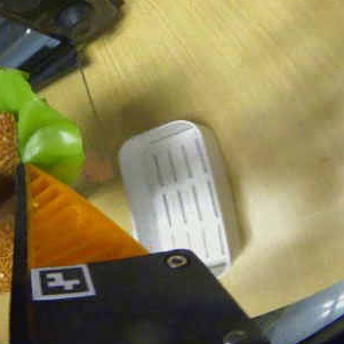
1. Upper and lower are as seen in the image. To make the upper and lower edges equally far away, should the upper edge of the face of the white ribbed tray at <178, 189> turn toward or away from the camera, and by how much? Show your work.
Normal (right, down, forward): x=-0.25, y=0.08, z=-0.97
Result: turn it 8 degrees away from the camera
